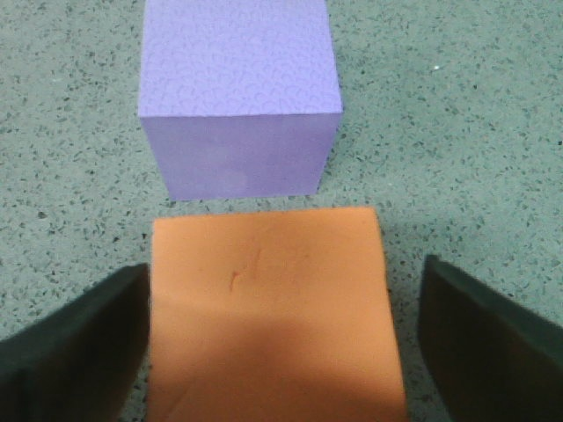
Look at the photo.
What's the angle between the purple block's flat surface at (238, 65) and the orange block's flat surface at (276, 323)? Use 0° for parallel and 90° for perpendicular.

0°

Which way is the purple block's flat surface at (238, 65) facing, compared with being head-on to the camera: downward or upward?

Upward

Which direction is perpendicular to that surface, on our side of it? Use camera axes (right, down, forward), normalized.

(0.05, -0.39, -0.92)

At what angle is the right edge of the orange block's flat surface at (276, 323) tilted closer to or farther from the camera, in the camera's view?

3° farther from the camera

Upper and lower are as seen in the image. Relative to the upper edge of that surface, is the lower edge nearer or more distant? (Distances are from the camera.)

Nearer

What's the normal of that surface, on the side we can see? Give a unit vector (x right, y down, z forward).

(0.05, -0.40, -0.92)

